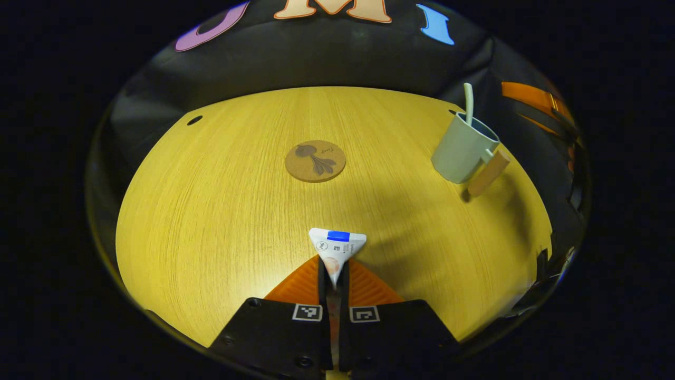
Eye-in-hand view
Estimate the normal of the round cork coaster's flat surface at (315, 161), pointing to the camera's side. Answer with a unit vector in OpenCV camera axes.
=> x=0.04, y=-0.56, z=-0.83
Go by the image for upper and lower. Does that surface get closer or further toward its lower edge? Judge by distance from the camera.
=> Closer.
